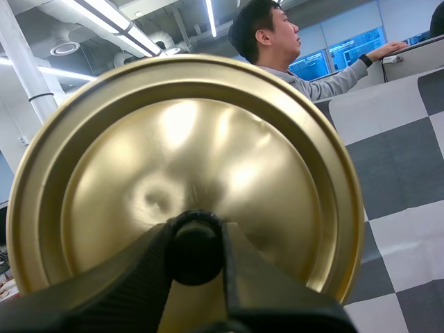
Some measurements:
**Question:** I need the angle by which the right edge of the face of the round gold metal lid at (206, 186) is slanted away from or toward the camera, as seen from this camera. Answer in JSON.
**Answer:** {"direction": "none", "degrees": 0}

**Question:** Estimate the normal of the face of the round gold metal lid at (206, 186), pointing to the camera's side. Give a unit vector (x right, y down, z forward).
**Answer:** [0.05, -0.03, -1.00]

